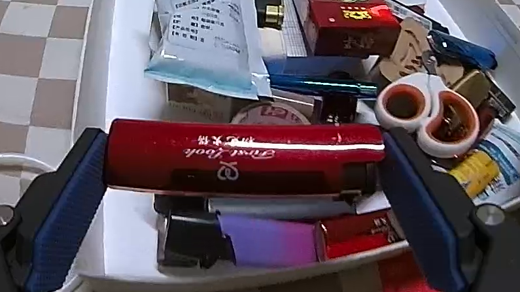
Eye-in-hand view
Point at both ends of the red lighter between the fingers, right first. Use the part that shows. column 384, row 159 and column 104, row 155
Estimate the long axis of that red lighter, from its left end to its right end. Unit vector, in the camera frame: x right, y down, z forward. (1.00, 0.01, 0.04)
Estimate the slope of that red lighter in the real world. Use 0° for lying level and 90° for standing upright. 8°
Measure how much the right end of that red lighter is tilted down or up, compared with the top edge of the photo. 1° down
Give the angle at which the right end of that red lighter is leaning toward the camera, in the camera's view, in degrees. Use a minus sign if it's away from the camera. 0
